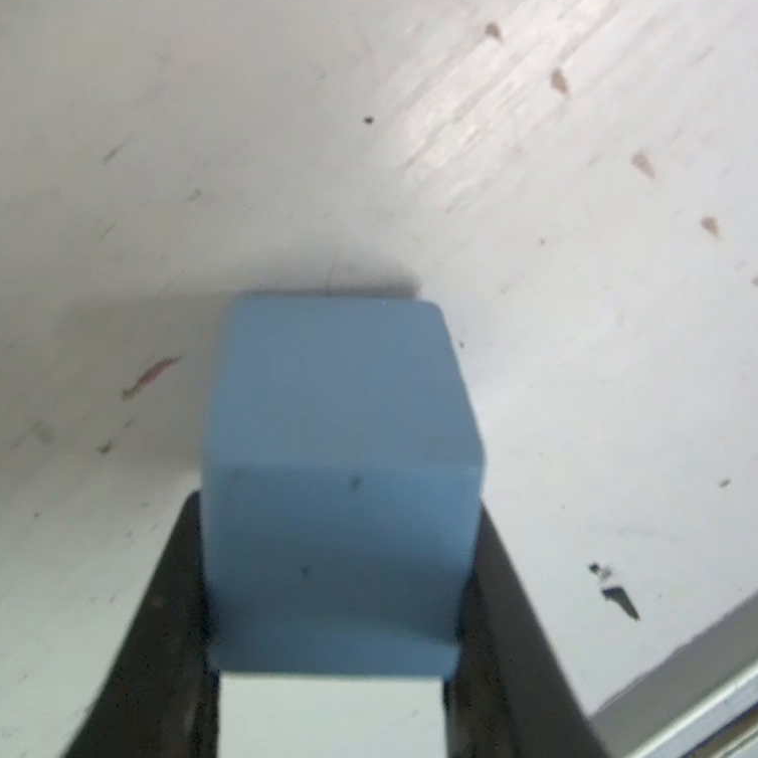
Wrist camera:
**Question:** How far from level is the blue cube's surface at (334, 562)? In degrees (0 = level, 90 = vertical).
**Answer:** 6°

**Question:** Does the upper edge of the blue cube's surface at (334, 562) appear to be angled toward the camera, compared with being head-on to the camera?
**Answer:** yep

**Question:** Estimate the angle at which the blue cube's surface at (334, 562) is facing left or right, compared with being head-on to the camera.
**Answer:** right by 2°

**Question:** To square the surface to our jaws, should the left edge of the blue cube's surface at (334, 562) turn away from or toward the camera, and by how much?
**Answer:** turn it away from the camera by 1°

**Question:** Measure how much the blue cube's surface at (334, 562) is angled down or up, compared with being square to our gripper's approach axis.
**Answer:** up by 8°

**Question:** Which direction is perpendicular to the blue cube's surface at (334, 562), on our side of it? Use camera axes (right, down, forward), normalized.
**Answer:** x=0.07, y=0.59, z=-0.80

